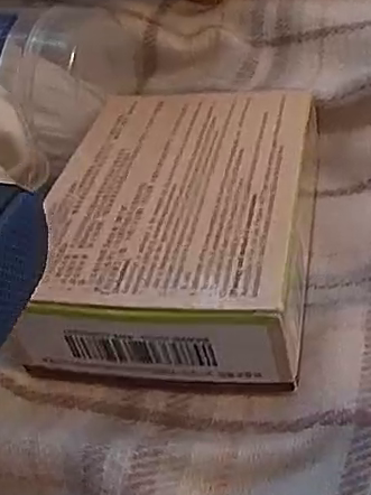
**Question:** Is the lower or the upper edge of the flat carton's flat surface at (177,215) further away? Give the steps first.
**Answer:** Normal (right, down, forward): x=-0.21, y=-0.75, z=-0.63
Result: The upper edge

